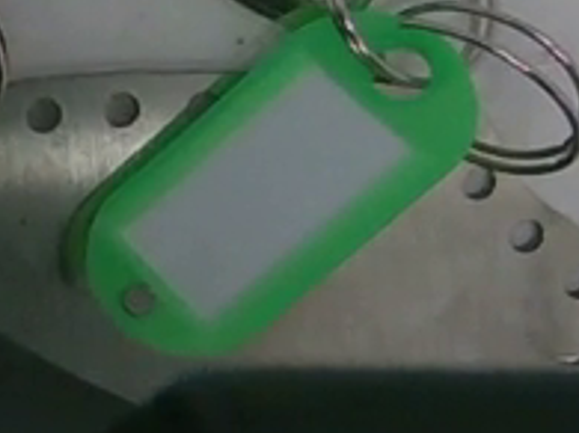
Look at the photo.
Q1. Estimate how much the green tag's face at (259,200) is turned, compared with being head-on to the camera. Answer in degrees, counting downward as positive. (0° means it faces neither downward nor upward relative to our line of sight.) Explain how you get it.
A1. Normal (right, down, forward): [0.06, -0.12, -0.99]
Result: -8

